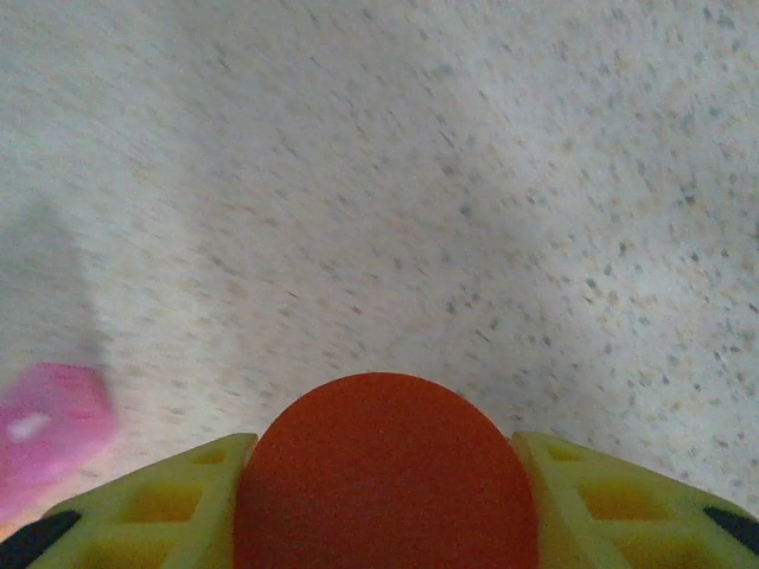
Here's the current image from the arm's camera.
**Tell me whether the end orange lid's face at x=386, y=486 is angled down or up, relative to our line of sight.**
Up

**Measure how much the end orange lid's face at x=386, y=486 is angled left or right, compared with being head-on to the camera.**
1° right

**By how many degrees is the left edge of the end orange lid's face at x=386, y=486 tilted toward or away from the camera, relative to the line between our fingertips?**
1° toward the camera

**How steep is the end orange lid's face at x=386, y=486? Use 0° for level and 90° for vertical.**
25°

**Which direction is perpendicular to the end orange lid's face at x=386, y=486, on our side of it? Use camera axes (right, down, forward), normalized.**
(0.00, -0.58, -0.82)

